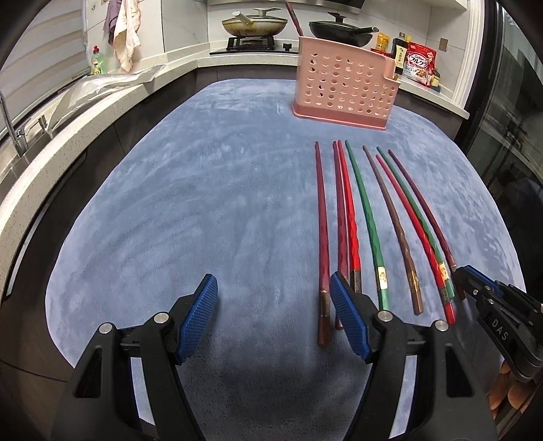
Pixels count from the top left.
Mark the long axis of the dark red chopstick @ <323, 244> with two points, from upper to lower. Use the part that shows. <316, 141> and <323, 346>
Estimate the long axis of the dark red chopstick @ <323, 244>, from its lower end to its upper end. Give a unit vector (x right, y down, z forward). [0.11, -0.78, 0.61]
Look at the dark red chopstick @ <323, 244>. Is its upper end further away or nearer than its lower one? Further away.
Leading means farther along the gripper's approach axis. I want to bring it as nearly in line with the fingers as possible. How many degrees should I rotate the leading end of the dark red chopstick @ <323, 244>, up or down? Turn it 37 deg down.
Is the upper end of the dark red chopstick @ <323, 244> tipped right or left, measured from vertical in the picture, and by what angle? 2 deg left.
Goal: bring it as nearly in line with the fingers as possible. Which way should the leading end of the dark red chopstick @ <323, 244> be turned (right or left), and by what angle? Turn it 8 deg left.
